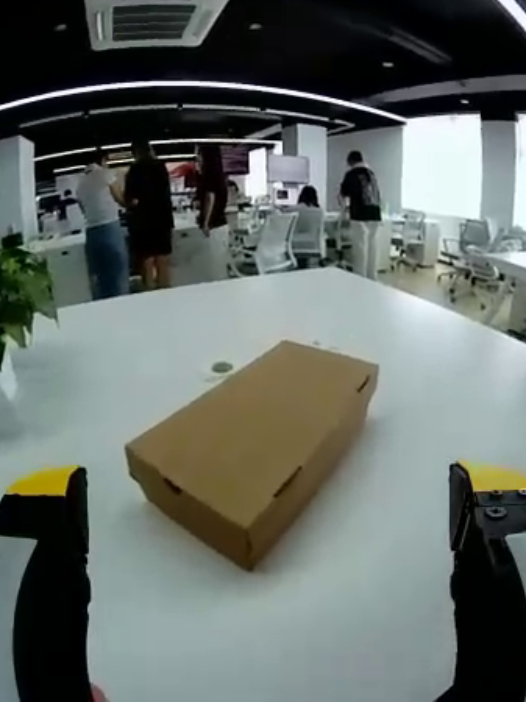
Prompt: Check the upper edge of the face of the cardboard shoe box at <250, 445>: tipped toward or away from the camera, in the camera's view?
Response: away

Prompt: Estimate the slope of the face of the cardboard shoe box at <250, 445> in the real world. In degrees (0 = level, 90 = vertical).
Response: 0°

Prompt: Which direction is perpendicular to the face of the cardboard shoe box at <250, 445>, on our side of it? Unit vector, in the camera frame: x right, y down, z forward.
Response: [-0.02, -0.88, -0.47]

